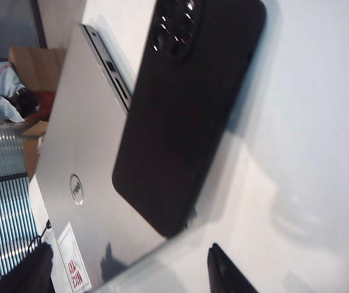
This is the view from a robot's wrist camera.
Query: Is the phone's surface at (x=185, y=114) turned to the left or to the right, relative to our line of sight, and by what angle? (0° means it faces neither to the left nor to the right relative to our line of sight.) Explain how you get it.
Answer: Normal (right, down, forward): (-0.65, 0.08, -0.76)
Result: 38 deg left
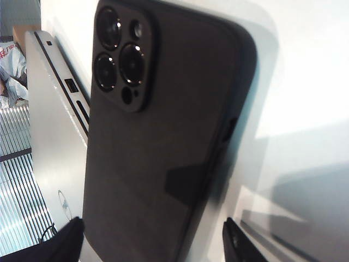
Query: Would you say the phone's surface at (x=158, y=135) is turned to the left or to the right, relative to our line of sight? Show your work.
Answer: Normal (right, down, forward): (-0.67, 0.24, -0.70)
Result: left
